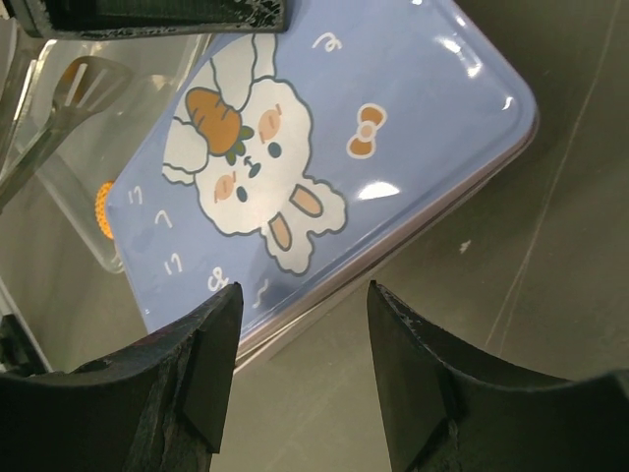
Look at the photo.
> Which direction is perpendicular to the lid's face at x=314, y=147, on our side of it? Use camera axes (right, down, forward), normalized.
(-0.52, 0.07, -0.85)
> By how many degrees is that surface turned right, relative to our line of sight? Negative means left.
-32
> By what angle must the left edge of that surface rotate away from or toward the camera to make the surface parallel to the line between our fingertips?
turn it 32° toward the camera
